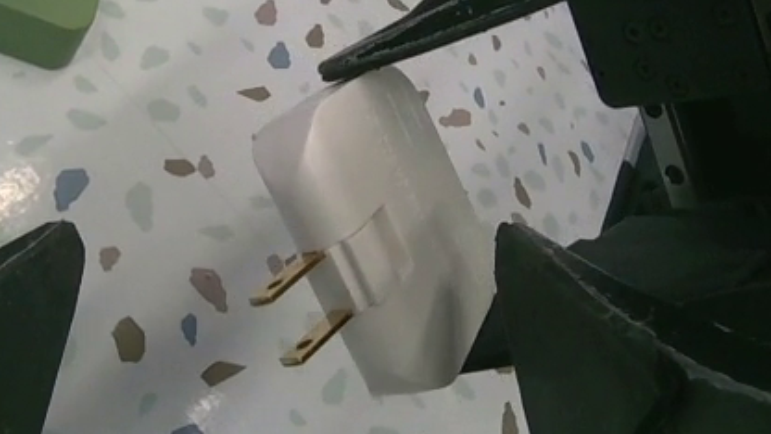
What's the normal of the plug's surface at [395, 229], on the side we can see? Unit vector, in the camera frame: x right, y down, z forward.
[0.83, -0.23, -0.52]

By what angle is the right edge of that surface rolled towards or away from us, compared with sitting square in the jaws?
away from us by 50 deg

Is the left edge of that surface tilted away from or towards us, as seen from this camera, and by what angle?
towards us by 59 deg

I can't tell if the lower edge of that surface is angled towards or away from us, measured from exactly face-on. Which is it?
towards us

